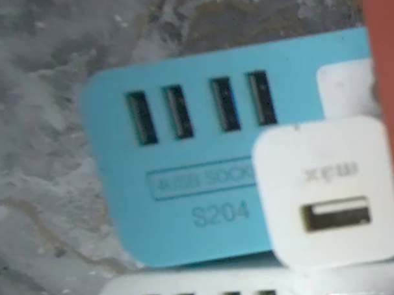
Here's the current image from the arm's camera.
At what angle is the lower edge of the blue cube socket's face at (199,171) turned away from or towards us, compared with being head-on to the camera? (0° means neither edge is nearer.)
Away from us by 7°.
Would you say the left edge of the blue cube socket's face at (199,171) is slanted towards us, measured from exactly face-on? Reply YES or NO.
NO
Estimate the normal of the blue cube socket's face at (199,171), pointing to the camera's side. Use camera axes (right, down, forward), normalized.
(-0.64, 0.06, -0.77)
